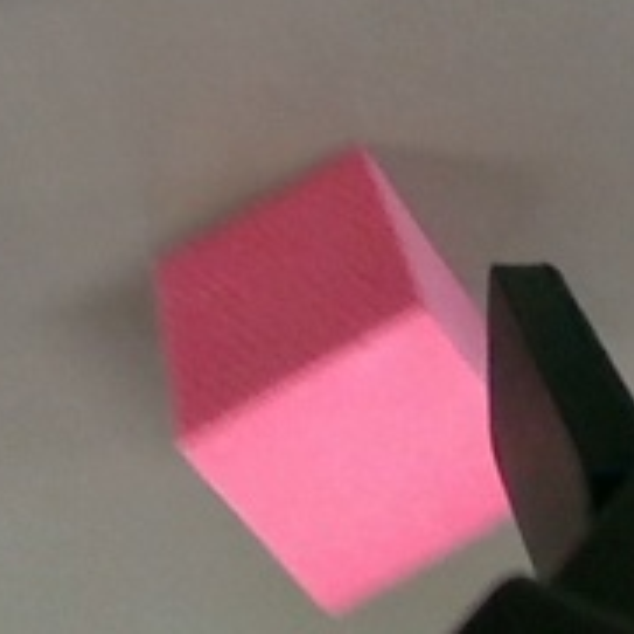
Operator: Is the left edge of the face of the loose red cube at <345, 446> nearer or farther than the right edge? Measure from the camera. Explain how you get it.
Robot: Normal (right, down, forward): (0.18, 0.63, -0.75)
Result: nearer
